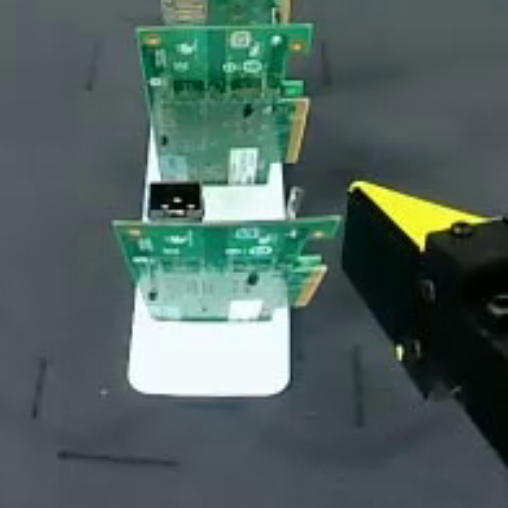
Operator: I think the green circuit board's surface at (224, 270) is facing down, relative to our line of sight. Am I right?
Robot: yes
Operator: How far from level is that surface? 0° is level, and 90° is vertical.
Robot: 90 degrees
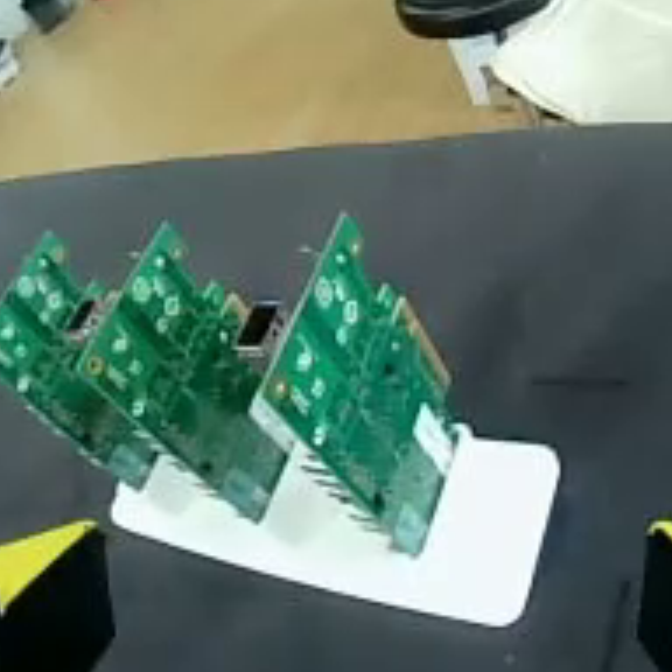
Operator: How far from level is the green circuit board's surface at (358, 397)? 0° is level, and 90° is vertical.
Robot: 89 degrees
